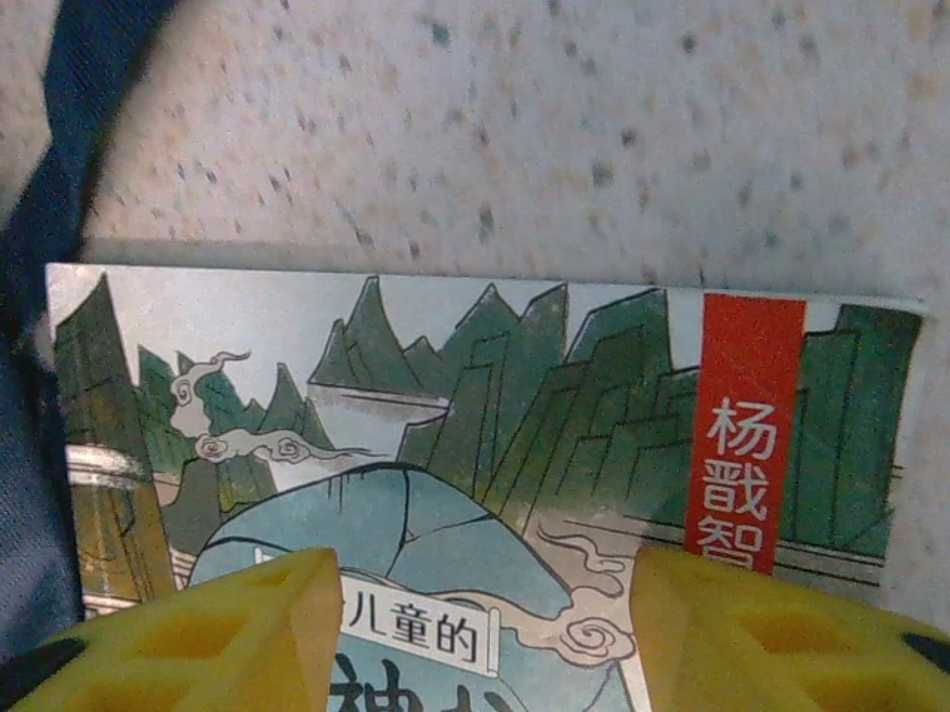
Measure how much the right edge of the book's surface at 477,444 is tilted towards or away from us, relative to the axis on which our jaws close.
towards us by 22 degrees

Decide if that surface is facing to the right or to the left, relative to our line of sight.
to the left

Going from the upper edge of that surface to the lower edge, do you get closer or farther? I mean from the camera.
farther

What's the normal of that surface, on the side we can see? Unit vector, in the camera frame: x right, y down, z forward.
(-0.38, 0.15, -0.91)

